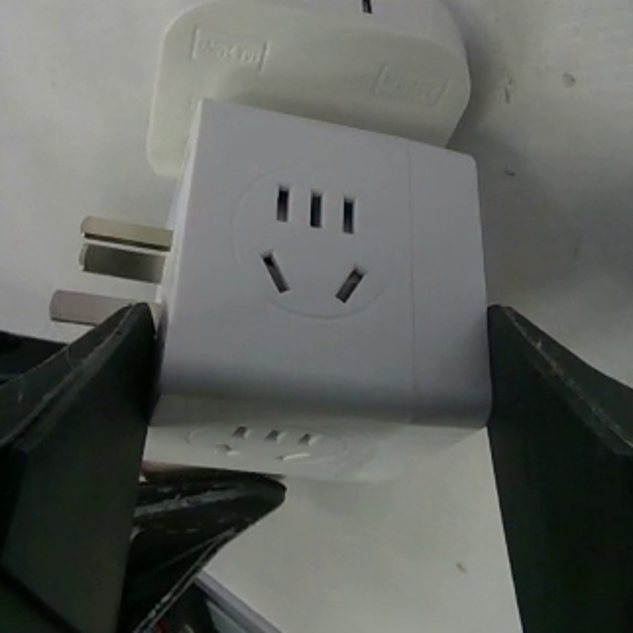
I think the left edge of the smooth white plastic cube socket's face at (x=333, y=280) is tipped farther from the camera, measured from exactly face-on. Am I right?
No.

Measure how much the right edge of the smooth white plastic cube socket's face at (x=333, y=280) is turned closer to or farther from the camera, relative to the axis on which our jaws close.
15 deg farther.

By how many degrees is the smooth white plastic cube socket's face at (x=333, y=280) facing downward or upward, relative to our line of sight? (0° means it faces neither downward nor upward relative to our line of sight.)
25 deg up.

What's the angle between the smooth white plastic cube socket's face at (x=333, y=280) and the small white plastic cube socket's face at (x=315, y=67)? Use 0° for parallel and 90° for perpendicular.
70 deg.

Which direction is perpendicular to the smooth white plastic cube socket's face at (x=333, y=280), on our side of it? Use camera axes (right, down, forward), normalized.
x=0.25, y=-0.37, z=-0.89

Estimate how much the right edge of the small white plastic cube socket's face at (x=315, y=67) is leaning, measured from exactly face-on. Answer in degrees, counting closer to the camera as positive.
-2

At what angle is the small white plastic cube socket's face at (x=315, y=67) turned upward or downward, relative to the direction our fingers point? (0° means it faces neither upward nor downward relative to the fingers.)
9 deg up.

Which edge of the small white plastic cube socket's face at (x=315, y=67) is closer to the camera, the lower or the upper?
Upper.

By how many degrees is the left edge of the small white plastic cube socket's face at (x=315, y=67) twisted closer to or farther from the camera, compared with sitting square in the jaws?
2 deg closer.

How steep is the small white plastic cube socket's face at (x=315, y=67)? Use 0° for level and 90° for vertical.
51 deg.

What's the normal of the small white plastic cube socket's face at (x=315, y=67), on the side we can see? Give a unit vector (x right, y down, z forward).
x=0.03, y=0.73, z=-0.68

